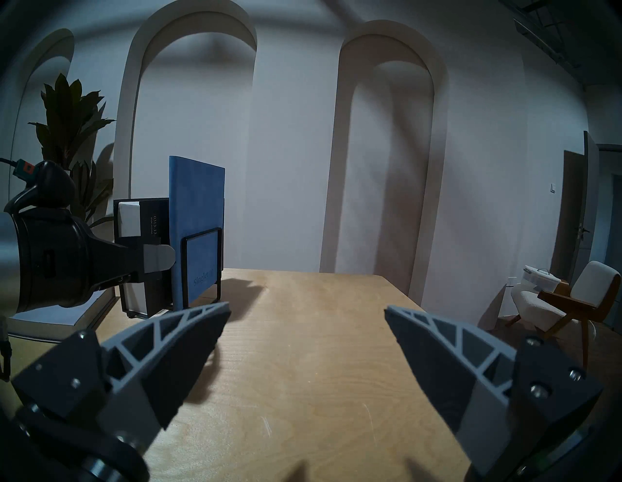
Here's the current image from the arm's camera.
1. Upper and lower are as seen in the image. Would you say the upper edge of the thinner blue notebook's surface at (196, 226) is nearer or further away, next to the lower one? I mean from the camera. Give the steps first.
Normal (right, down, forward): (0.99, 0.10, -0.03)
Result: Nearer
